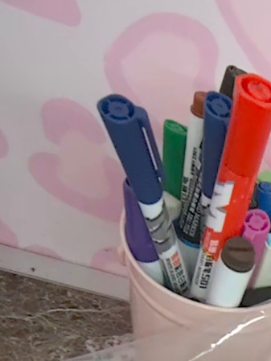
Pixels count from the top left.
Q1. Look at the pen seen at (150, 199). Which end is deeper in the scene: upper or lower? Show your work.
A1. Ends: upper (117, 93); lower (179, 292)
Axis, lower to upper (right, down, forward): x=-0.18, y=-0.68, z=-0.71
Result: the lower end

